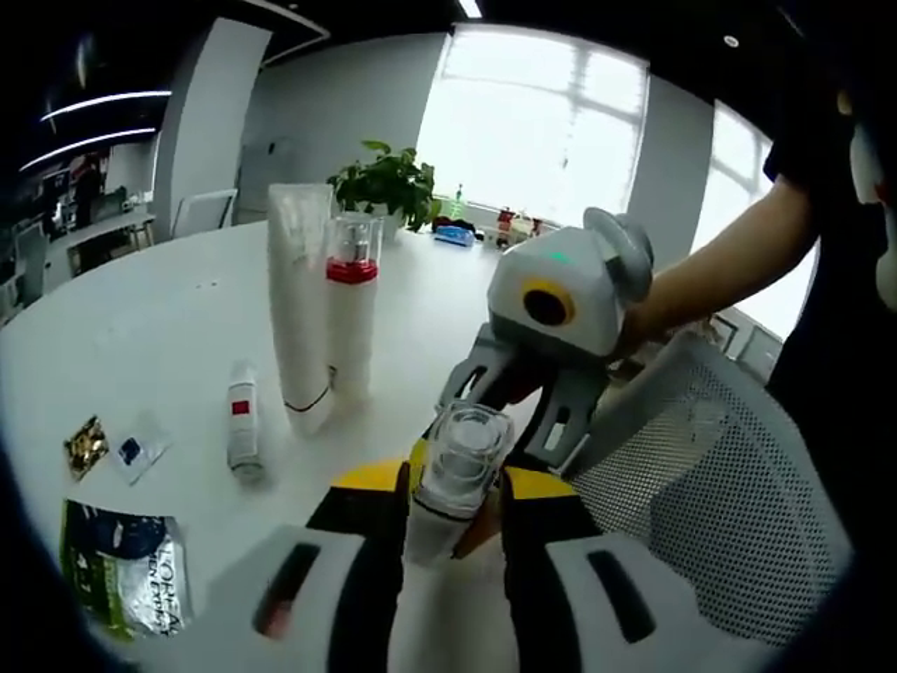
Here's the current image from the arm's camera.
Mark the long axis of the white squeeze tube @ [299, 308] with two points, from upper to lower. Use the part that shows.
[301, 184] and [316, 432]

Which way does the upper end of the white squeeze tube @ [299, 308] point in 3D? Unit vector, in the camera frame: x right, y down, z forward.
x=0.15, y=-0.88, z=-0.46

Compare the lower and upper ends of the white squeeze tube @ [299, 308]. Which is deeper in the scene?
lower

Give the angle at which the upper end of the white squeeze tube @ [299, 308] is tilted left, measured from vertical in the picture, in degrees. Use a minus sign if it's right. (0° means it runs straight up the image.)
3

